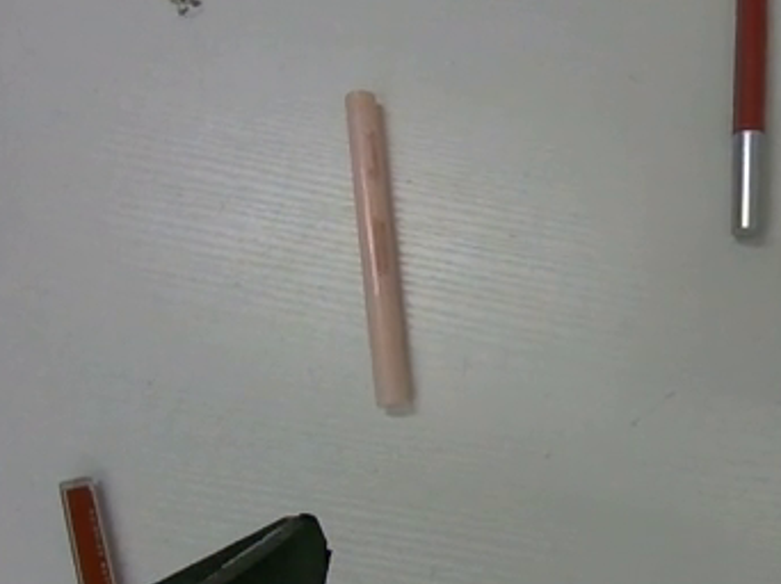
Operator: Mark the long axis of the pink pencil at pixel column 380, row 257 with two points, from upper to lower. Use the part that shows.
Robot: column 364, row 90 and column 395, row 415
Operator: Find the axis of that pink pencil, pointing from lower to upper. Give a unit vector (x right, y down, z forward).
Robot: (-0.08, -0.97, 0.25)
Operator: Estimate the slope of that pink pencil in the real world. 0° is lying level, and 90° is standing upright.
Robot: 0°
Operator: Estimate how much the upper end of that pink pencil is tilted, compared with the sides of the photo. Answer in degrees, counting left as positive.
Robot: 5
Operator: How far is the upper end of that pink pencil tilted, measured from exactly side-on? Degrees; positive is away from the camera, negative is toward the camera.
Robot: 17
